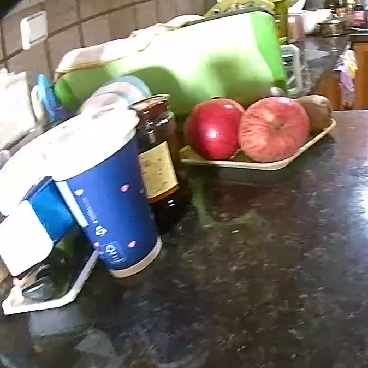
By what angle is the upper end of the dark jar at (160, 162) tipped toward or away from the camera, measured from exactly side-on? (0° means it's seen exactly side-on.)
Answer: 14° toward
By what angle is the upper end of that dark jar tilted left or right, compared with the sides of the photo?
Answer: 9° left
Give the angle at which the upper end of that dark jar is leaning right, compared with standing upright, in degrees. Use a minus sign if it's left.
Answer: 7
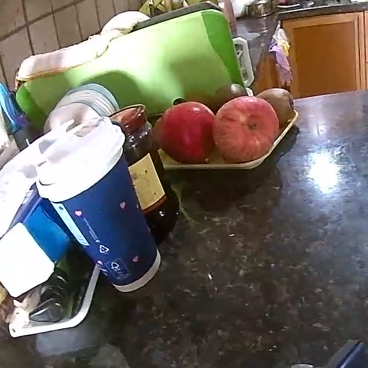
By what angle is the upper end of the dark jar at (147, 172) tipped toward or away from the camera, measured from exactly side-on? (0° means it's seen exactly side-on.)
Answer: 20° toward
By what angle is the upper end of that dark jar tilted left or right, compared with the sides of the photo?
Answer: 17° left
